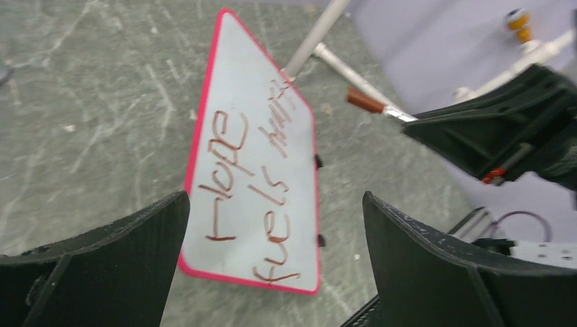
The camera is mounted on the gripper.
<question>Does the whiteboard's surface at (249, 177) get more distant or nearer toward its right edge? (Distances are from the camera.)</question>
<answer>More distant</answer>
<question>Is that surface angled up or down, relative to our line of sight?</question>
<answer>Up</answer>
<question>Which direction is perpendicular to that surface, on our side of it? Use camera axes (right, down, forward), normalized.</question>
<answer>[0.86, -0.23, -0.45]</answer>
